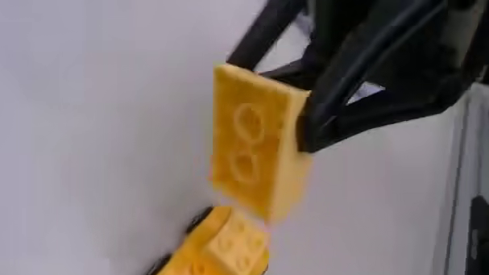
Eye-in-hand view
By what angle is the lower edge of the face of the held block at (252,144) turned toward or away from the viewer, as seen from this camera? 10 deg away from the viewer
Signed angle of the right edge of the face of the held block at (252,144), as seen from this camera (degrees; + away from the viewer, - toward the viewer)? -37
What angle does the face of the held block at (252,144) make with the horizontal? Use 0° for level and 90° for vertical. 82 deg
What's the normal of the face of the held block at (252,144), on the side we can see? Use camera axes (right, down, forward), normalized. [-0.62, 0.13, -0.77]
